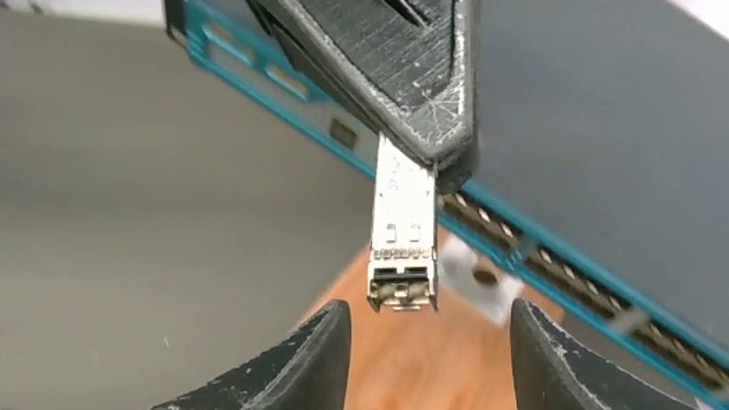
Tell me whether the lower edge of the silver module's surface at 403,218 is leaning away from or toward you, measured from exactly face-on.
toward me
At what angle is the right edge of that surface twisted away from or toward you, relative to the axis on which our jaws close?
6° toward me
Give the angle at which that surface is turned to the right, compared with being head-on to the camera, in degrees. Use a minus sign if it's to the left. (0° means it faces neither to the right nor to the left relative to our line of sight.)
-10
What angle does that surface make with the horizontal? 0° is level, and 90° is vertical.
26°
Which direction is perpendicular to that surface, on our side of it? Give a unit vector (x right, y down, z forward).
(-0.21, -0.53, -0.82)
